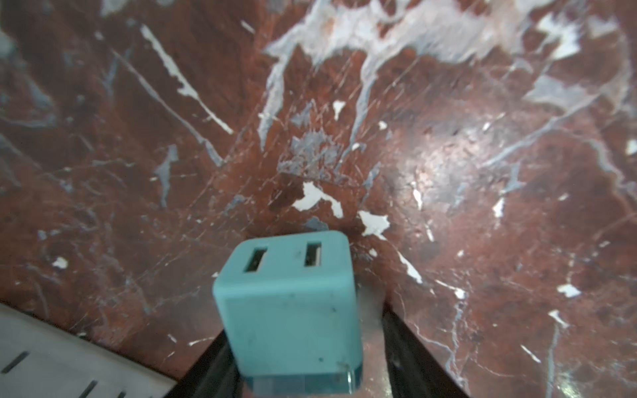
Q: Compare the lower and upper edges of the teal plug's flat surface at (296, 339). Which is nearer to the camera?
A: The upper edge.
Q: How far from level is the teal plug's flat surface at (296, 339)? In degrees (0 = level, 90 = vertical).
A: 4°.
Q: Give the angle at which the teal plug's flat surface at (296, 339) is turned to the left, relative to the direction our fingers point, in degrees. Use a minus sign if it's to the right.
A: 4
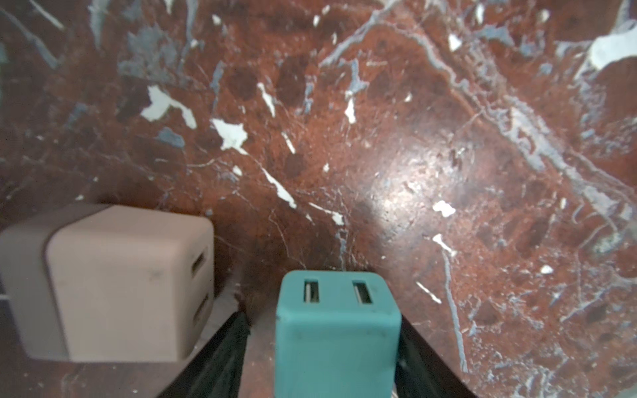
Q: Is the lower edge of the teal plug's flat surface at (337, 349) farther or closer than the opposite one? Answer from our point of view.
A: Farther.
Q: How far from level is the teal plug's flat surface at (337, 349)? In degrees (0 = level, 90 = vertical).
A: 6°.
